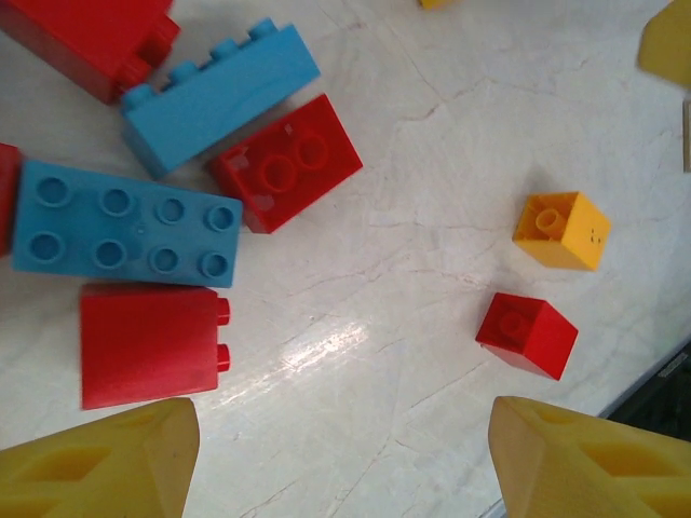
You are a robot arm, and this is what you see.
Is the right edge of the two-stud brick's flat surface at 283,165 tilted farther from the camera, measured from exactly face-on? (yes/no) yes
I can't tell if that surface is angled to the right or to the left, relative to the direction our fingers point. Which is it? right
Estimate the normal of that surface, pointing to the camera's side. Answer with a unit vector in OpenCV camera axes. (0.47, 0.12, -0.87)
